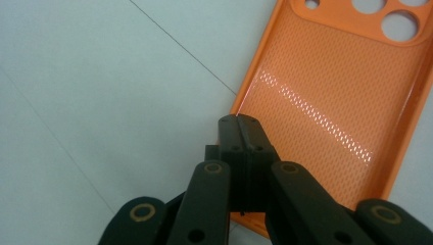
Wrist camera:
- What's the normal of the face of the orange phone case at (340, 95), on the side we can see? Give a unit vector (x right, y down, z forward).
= (-0.16, -0.14, -0.98)
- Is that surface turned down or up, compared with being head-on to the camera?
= up
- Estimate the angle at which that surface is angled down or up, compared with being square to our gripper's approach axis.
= 26 degrees up
